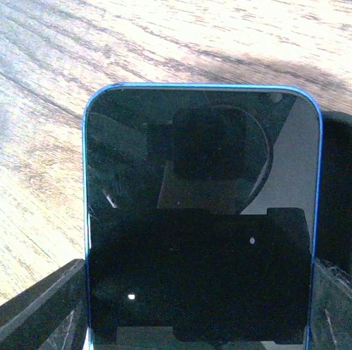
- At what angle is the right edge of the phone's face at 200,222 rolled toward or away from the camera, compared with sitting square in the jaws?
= 1 degree away
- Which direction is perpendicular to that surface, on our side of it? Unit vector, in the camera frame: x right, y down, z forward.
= x=-0.07, y=0.07, z=-1.00
